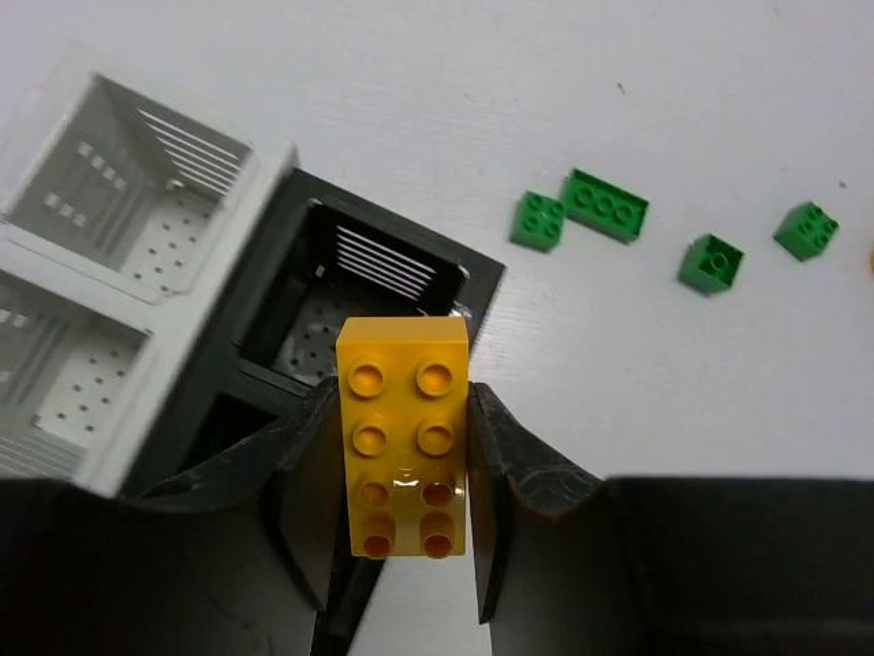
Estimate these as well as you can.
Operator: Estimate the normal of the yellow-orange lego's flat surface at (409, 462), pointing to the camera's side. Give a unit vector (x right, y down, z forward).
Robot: [0.01, 0.25, -0.97]
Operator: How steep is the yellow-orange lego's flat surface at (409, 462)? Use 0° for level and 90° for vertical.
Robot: 25°
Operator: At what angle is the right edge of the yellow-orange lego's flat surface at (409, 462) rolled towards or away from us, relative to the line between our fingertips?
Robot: 0°
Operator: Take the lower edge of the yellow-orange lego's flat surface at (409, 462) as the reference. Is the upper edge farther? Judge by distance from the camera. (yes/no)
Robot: no
